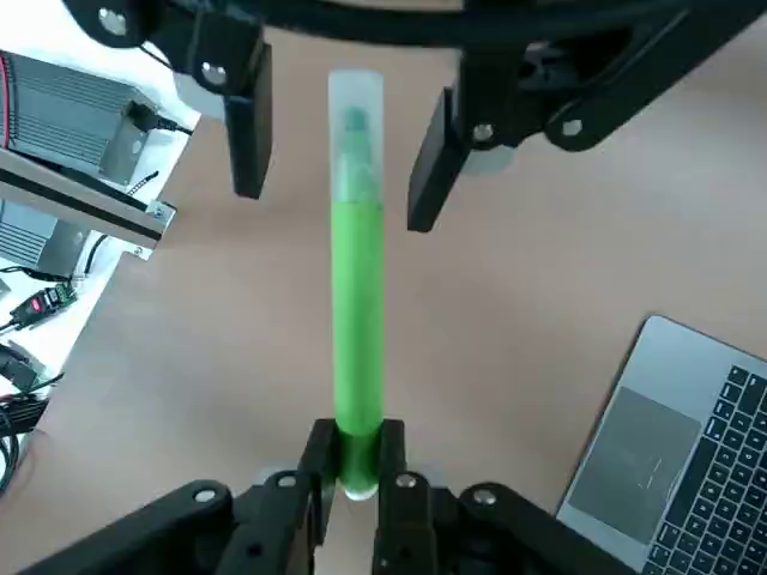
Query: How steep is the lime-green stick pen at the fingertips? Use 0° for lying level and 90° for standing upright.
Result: 19°
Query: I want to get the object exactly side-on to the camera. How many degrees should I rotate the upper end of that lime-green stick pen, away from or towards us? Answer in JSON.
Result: {"turn": "away", "degrees": 14}
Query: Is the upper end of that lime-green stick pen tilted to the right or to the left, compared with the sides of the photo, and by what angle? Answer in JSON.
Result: {"direction": "none", "degrees": 0}
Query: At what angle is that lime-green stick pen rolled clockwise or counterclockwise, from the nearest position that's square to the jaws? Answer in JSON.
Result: {"direction": "CW", "degrees": 1}
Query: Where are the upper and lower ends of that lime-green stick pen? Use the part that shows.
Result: x=356, y=71 and x=358, y=499
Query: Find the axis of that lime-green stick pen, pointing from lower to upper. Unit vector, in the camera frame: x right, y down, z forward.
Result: (0.01, -0.98, -0.20)
